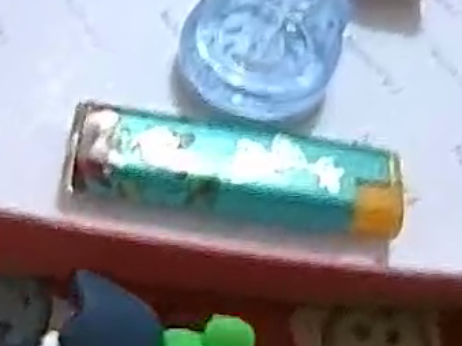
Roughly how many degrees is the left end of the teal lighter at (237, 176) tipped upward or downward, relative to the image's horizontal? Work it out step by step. Ends: left (69, 142); right (405, 209)
Result: up by 11°
